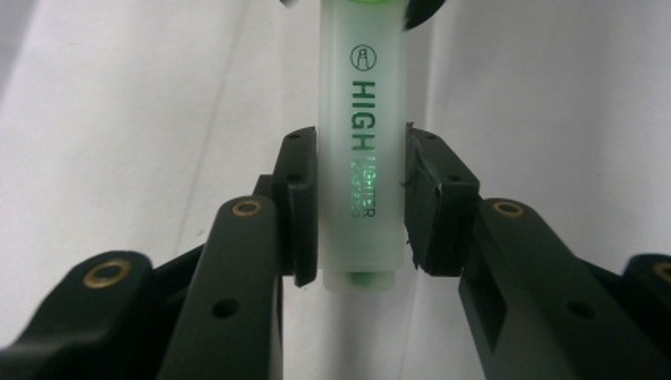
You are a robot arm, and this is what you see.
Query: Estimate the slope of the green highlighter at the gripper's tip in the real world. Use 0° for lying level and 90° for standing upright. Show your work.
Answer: Ends: lower 356,291; upper 368,0
Axis, upper to lower (right, down, forward): (-0.04, 1.00, 0.08)
Up: (-0.12, -0.19, -0.97)
Result: 16°
